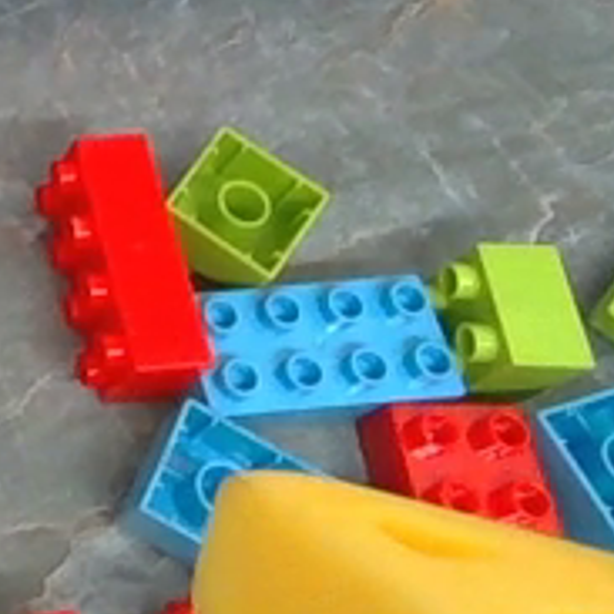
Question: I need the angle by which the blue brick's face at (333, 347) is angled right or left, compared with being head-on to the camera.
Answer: right by 24 degrees

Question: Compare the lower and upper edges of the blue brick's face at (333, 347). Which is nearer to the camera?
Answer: the lower edge

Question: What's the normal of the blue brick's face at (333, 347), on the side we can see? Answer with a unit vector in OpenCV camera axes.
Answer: x=0.38, y=-0.35, z=-0.86

